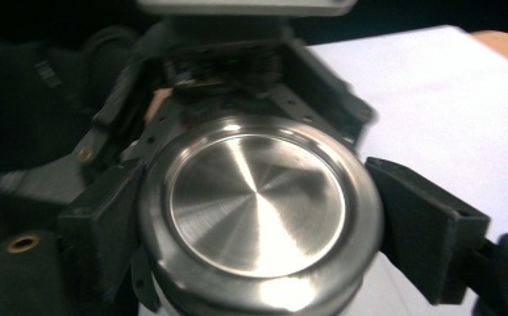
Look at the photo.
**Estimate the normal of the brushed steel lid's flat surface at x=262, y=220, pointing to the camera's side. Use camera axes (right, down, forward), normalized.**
(0.09, -0.53, -0.84)

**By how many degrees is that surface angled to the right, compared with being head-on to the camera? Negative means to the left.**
7

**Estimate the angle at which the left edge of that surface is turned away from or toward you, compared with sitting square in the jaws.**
0°

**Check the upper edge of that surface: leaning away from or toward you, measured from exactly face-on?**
away

